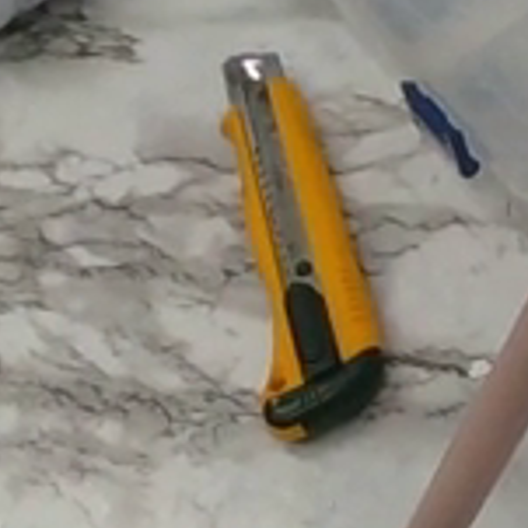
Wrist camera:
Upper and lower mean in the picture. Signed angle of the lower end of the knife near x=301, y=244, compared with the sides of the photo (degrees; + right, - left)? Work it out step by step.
Ends: lower x=347, y=432; upper x=253, y=53
Result: 14
